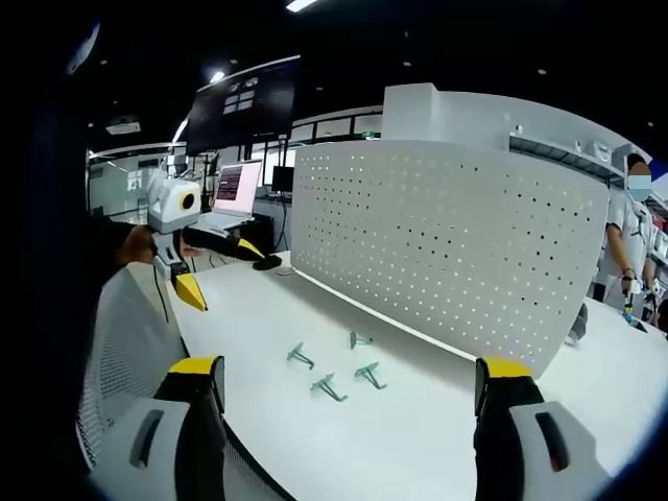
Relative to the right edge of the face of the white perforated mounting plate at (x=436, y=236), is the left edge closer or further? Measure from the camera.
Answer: Further
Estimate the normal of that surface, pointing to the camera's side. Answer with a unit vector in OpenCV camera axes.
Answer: x=-0.70, y=0.17, z=-0.69
